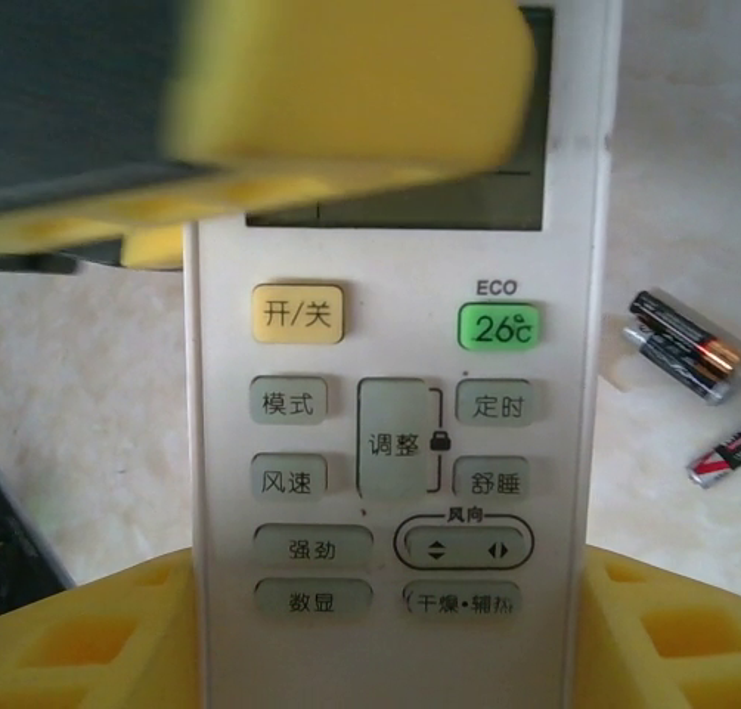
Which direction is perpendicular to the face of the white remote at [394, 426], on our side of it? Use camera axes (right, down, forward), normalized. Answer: x=-0.04, y=0.10, z=-0.99
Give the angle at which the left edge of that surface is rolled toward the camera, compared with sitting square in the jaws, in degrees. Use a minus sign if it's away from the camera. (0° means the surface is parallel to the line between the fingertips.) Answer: -3
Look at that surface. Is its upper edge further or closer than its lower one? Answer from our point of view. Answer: Closer
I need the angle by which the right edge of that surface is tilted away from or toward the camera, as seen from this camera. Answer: 0°
